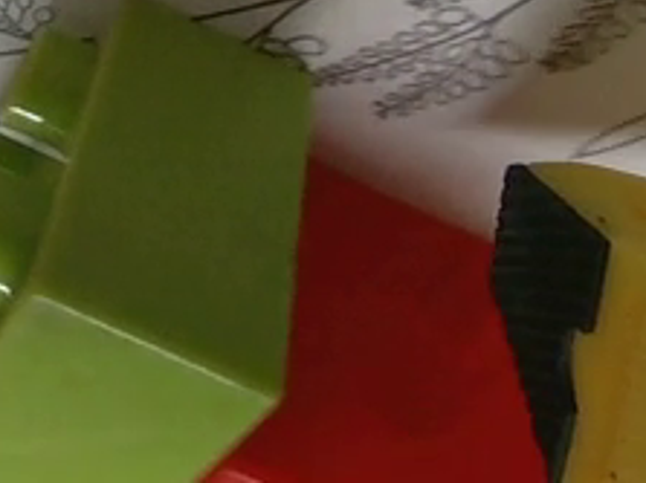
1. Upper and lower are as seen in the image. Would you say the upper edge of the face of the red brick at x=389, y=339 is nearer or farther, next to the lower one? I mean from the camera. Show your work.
Normal (right, down, forward): x=0.50, y=-0.34, z=-0.80
Result: farther
